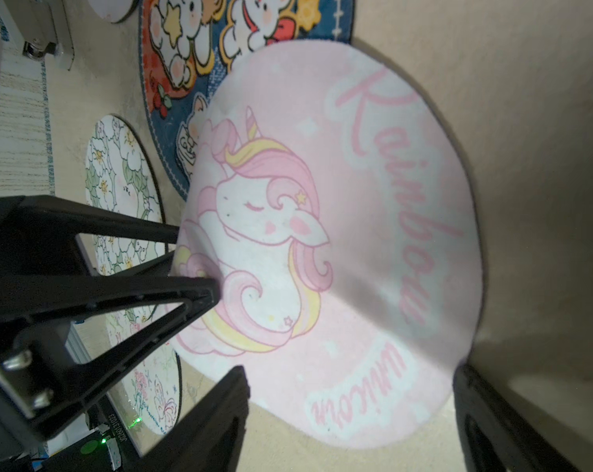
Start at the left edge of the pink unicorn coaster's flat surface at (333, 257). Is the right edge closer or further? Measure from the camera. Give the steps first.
Normal (right, down, forward): [-0.63, 0.16, -0.76]
Result: Closer

